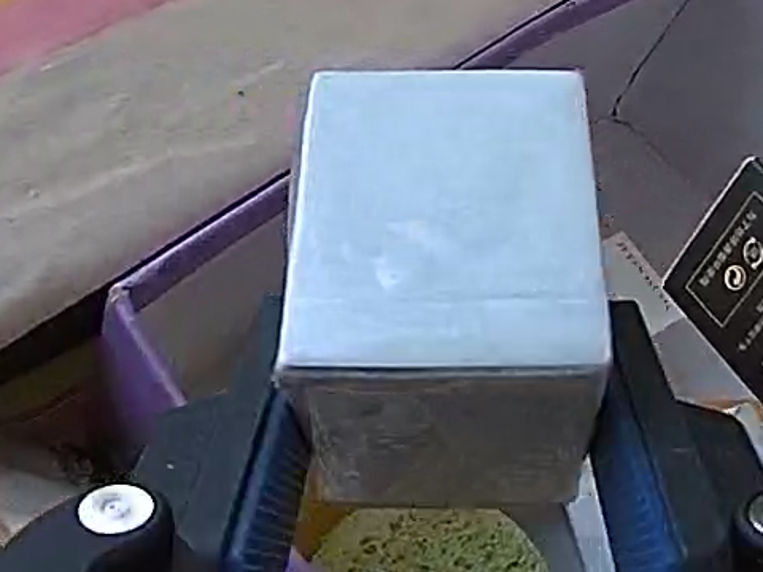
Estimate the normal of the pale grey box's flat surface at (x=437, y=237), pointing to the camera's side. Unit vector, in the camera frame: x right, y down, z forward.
(-0.06, -0.49, -0.87)
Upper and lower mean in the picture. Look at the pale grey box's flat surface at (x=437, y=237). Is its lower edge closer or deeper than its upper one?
closer
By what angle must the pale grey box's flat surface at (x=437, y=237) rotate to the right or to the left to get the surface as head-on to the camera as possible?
turn it to the right by 1°
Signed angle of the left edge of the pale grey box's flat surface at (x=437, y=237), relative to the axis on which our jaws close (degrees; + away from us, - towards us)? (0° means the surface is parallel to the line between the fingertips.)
1
